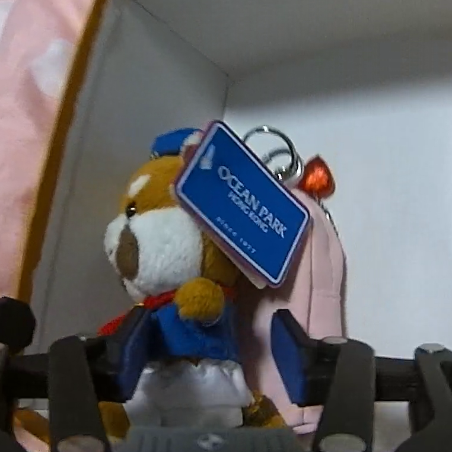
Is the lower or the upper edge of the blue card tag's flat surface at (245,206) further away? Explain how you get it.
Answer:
Normal (right, down, forward): x=0.64, y=-0.14, z=-0.75
Result: The upper edge
